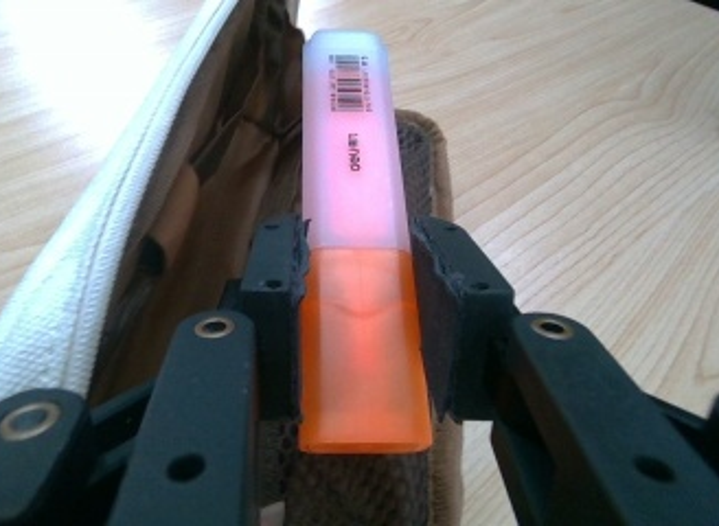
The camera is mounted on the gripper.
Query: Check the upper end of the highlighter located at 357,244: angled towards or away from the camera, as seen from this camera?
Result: Away.
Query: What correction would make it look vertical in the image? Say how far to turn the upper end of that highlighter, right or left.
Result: Turn it right by 3°.
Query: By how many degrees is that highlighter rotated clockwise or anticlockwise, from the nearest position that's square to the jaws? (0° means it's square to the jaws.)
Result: Anticlockwise by 2°.
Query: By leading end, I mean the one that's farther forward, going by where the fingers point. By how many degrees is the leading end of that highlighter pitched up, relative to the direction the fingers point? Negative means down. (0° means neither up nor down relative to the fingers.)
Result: 46
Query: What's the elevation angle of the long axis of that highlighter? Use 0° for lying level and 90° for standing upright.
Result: 12°.
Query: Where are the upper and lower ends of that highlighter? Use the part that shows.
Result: 345,29 and 368,453
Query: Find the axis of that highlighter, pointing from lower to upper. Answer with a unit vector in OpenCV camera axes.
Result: (-0.05, -0.90, 0.44)
